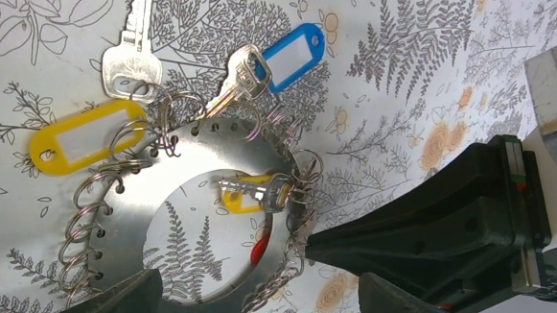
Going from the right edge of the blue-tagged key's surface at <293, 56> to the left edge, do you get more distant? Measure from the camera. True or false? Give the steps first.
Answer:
Normal (right, down, forward): x=0.62, y=0.26, z=-0.74
Result: False
